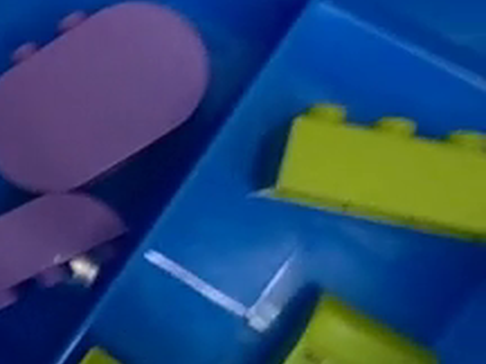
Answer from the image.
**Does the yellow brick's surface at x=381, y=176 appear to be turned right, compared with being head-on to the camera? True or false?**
True.

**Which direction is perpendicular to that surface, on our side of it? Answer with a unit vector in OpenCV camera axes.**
[0.17, -0.07, -0.98]

